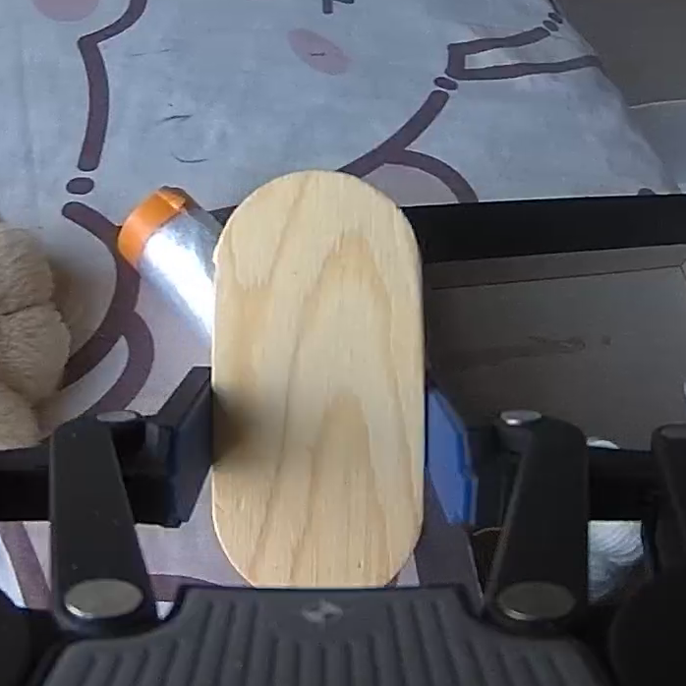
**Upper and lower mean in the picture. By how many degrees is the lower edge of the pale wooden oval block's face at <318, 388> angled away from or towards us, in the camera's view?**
4 degrees away from us

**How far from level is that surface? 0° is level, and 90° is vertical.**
28 degrees

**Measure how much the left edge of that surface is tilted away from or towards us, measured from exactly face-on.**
3 degrees away from us

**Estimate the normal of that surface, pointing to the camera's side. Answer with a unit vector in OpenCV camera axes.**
x=-0.03, y=0.01, z=-1.00

